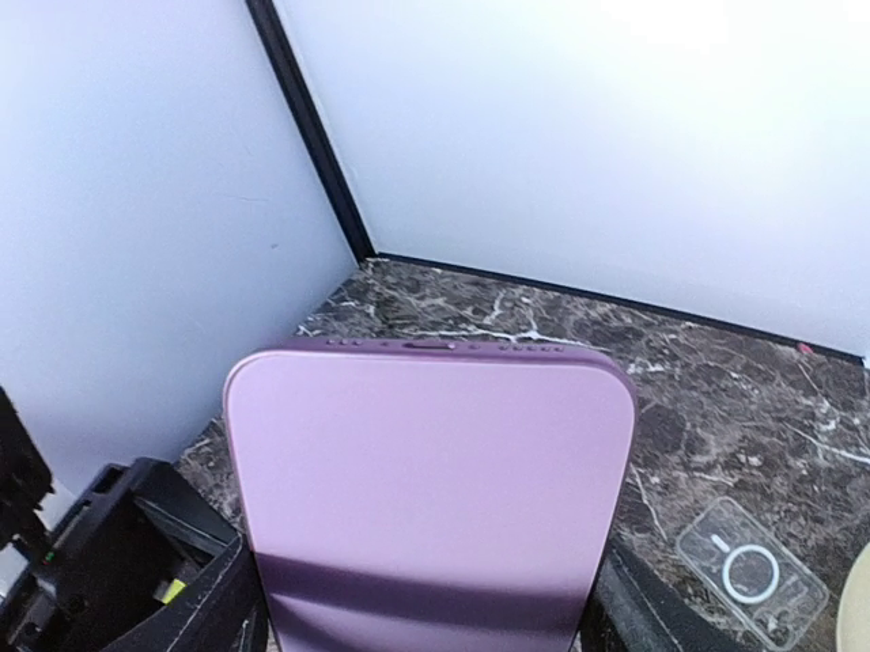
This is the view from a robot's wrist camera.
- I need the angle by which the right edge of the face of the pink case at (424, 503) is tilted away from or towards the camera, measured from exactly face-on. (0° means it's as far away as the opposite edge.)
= 4° towards the camera
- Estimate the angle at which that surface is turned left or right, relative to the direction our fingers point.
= 3° left
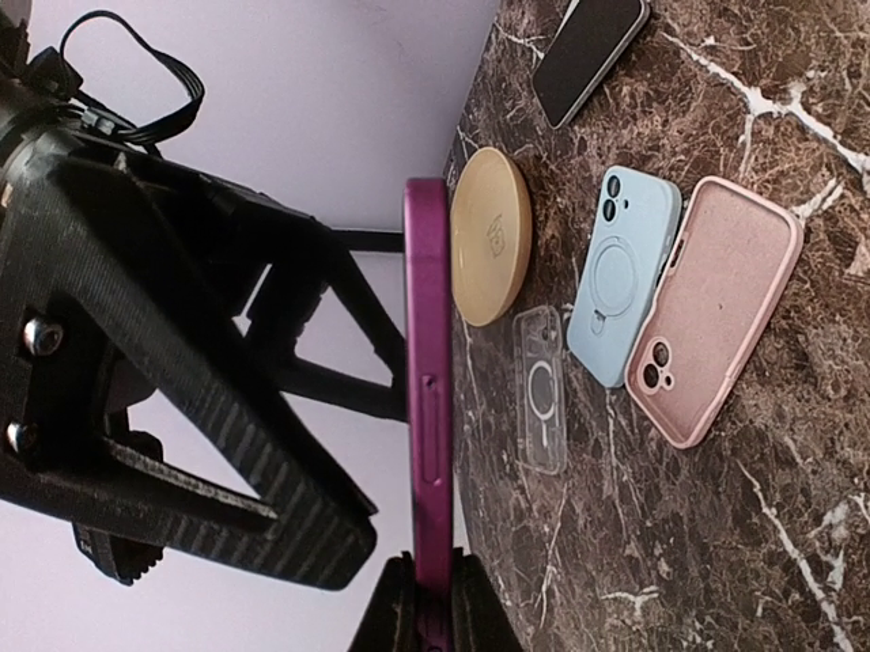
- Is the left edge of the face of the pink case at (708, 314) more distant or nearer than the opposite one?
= More distant
